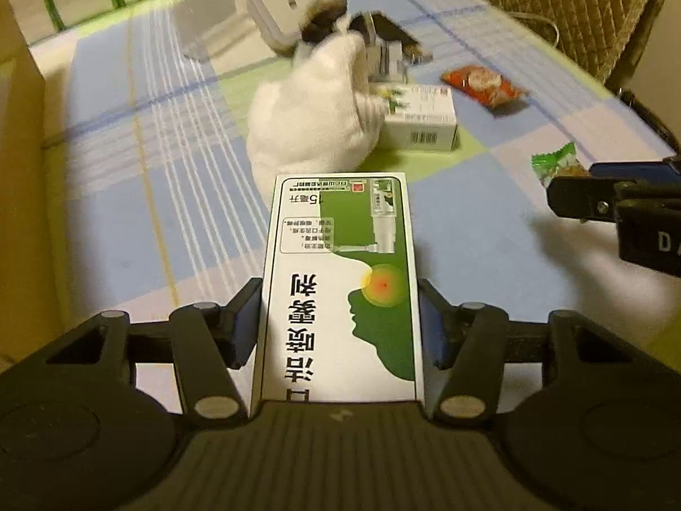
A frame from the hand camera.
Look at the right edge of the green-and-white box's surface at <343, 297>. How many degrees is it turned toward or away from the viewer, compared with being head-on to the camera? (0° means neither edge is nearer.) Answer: 2 degrees toward.
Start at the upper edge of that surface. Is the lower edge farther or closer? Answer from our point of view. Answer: Closer.
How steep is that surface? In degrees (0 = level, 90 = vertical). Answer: 2 degrees.
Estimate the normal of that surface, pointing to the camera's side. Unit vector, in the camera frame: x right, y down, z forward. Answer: [-0.03, -0.50, -0.87]
